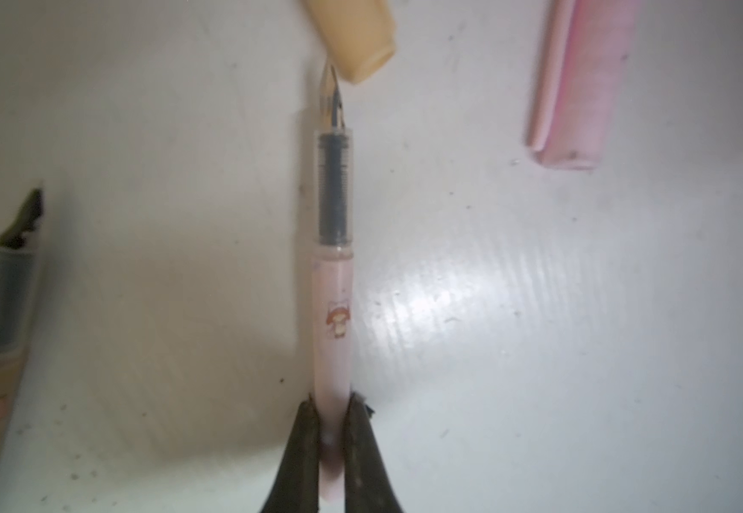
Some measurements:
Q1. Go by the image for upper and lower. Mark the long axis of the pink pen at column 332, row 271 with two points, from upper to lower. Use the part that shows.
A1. column 333, row 60 and column 331, row 498

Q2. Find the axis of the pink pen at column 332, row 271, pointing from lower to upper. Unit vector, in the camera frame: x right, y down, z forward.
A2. [0.03, -0.98, -0.21]

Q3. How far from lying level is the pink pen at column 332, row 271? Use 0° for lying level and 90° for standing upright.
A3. 2°

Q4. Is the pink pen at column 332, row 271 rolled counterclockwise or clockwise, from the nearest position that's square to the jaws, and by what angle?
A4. 0°

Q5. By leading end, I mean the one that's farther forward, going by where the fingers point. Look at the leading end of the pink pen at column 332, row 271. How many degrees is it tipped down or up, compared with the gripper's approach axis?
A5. up by 75°

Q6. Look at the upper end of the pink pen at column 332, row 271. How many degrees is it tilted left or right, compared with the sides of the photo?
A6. 0°

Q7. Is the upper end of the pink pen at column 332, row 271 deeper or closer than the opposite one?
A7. closer

